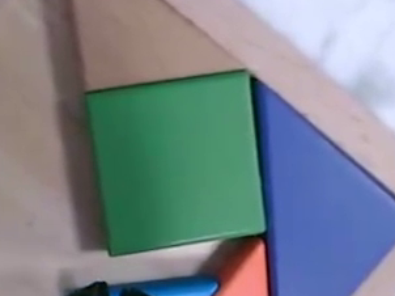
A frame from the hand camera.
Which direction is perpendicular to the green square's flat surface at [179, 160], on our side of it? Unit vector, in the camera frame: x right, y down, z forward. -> x=0.17, y=0.04, z=-0.98
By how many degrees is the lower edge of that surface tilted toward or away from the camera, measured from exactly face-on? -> 4 degrees away from the camera.
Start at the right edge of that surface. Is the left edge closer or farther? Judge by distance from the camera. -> Closer.
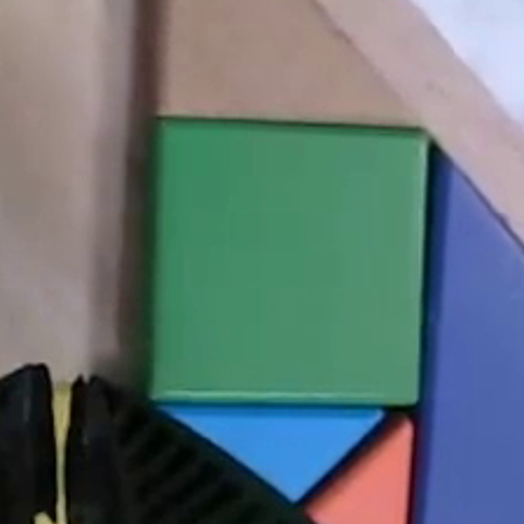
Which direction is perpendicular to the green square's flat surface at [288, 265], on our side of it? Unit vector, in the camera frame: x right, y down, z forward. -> x=0.27, y=0.01, z=-0.96
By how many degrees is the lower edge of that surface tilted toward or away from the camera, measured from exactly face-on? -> 1 degree away from the camera.
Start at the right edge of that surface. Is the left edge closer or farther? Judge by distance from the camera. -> Closer.
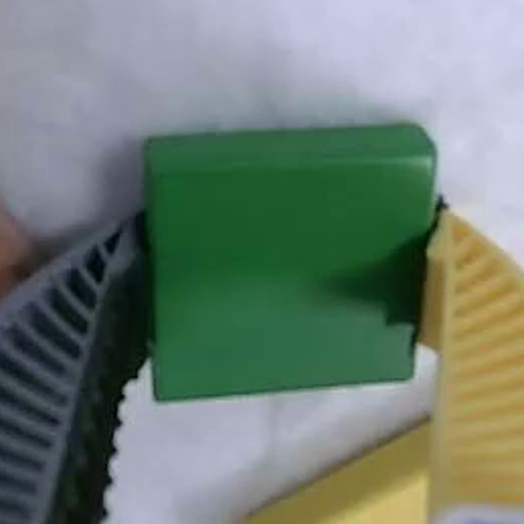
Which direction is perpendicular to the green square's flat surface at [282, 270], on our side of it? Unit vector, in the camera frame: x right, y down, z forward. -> x=0.11, y=0.56, z=-0.82
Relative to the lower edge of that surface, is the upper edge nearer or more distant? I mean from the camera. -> Nearer.
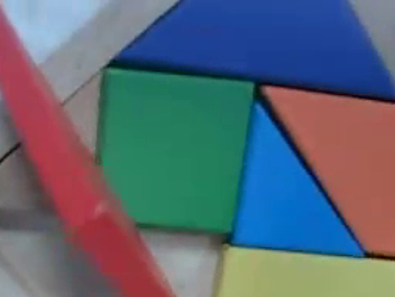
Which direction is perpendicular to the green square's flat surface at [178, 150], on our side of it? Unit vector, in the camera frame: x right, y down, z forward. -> x=0.12, y=0.03, z=-0.99
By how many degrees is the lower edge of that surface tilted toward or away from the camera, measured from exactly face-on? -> 2 degrees away from the camera.
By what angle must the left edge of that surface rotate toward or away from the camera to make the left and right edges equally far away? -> Turn it 6 degrees away from the camera.
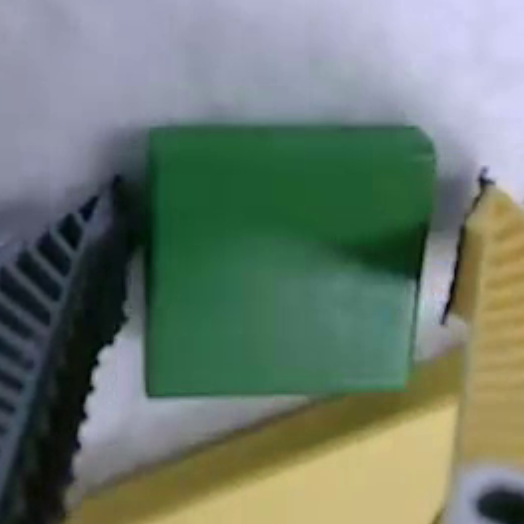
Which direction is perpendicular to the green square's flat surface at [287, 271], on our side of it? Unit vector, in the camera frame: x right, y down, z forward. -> x=0.16, y=0.49, z=-0.86
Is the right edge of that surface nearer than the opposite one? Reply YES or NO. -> NO
